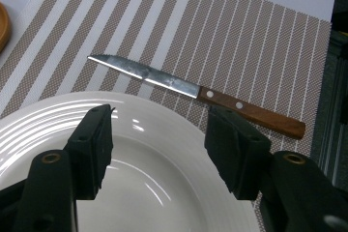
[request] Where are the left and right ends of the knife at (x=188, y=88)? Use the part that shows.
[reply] (x=89, y=52) and (x=305, y=132)
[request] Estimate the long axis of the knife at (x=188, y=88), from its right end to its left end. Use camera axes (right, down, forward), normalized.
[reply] (-0.93, -0.36, -0.04)
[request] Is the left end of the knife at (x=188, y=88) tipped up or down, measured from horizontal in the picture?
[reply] Up.
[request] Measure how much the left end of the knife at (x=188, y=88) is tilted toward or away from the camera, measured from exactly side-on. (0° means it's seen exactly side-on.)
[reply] 4° toward.
